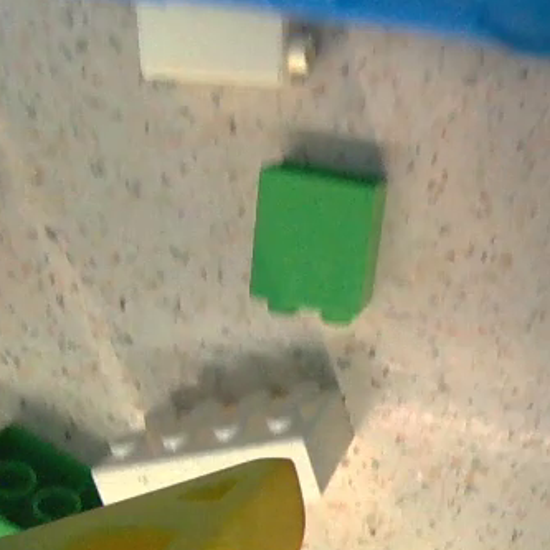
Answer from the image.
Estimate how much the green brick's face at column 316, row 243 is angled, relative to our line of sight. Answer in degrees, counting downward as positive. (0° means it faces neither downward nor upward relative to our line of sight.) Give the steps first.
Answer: Normal (right, down, forward): (-0.37, 0.27, -0.89)
Result: 14
